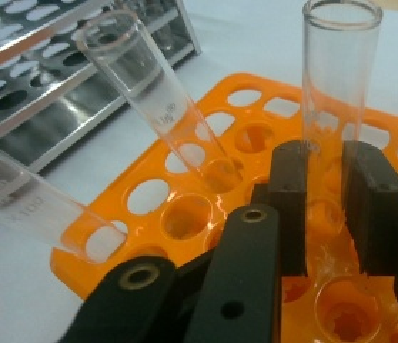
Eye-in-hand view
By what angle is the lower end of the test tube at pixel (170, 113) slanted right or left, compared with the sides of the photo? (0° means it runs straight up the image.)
37 deg right.

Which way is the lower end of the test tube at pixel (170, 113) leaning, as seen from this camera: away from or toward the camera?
Away.

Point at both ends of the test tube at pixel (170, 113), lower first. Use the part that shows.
(229, 190) and (97, 17)

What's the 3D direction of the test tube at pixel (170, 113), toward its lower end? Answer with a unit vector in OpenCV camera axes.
[0.41, 0.50, 0.76]

